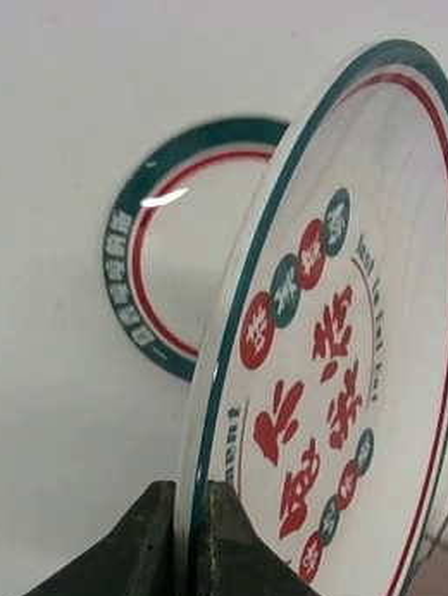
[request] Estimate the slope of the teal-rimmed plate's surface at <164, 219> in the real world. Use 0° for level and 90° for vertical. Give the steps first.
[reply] Normal (right, down, forward): (-0.19, -0.25, -0.95)
Up: (-0.14, -0.26, -0.96)
Result: 3°
